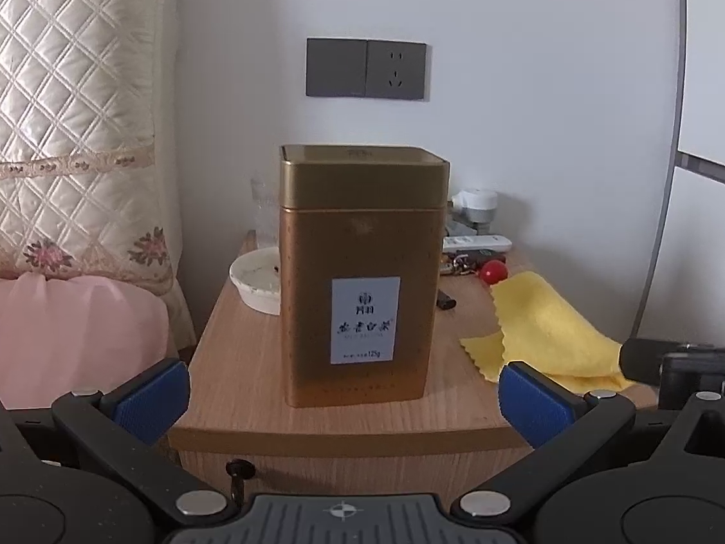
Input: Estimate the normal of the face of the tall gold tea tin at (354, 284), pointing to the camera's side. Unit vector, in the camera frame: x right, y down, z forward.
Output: (0.22, 0.38, -0.90)
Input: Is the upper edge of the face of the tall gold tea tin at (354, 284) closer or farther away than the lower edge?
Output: closer
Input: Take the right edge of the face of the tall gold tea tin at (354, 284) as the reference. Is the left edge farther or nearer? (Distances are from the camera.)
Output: nearer
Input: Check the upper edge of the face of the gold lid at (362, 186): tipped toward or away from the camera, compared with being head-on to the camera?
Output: toward the camera
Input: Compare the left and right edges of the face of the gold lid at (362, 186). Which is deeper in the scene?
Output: the right edge
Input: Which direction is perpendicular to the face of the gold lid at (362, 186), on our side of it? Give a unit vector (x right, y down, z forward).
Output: (0.21, 0.35, -0.91)
